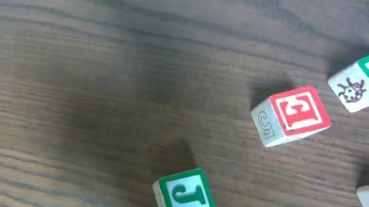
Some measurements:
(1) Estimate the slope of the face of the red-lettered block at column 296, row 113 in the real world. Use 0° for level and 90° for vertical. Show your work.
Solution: Normal (right, down, forward): x=0.19, y=-0.34, z=-0.92
Up: x=0.21, y=-0.35, z=-0.91
Result: 1°
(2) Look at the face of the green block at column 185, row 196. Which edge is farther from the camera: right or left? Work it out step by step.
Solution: Normal (right, down, forward): x=0.20, y=-0.35, z=-0.91
Result: the right edge
